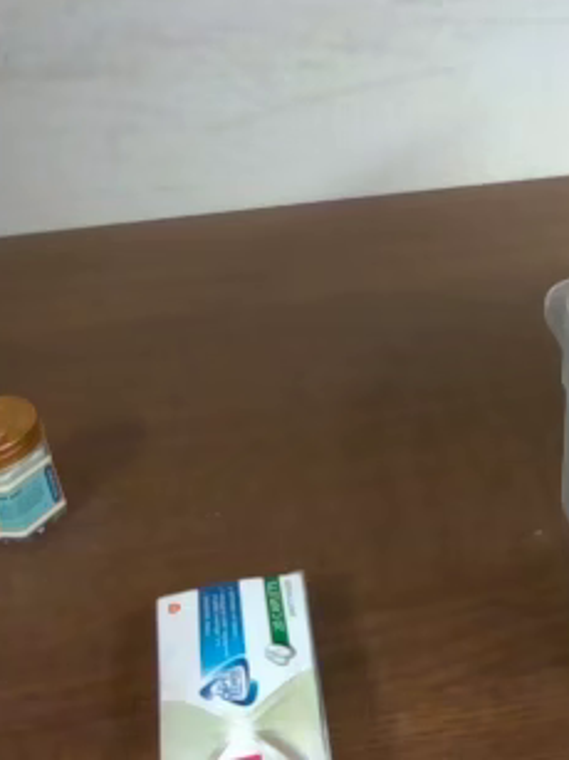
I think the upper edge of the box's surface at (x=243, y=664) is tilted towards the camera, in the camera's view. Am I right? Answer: No
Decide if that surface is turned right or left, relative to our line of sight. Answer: Left
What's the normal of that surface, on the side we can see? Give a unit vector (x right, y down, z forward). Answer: x=-0.10, y=-0.83, z=-0.56
